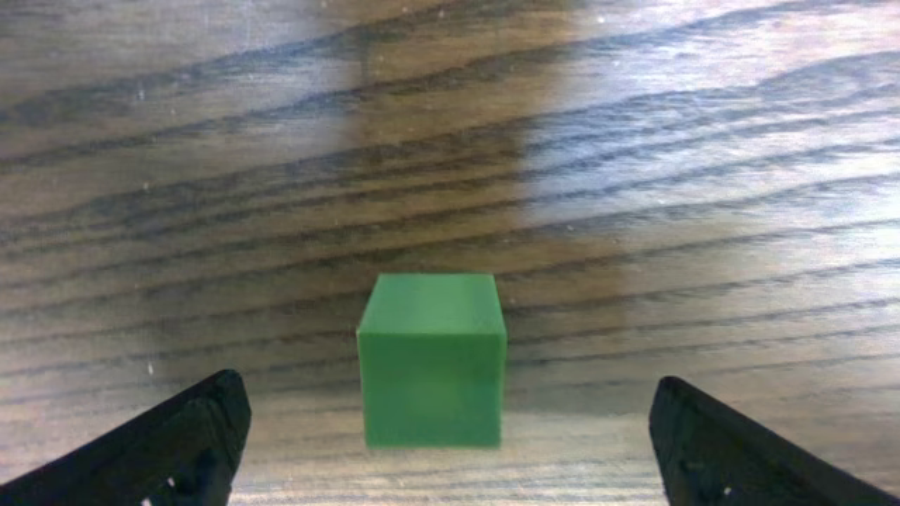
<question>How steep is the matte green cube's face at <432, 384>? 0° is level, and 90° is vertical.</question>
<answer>3°</answer>
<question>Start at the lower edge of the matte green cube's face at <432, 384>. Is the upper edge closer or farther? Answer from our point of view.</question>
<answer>Closer</answer>
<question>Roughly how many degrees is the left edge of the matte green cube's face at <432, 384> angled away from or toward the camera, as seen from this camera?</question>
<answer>Away by 2°</answer>
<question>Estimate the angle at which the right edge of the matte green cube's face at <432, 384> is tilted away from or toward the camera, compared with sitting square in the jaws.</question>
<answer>0°</answer>
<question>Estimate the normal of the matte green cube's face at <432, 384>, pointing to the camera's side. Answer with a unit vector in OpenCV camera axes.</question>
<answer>[0.00, 0.27, -0.96]</answer>
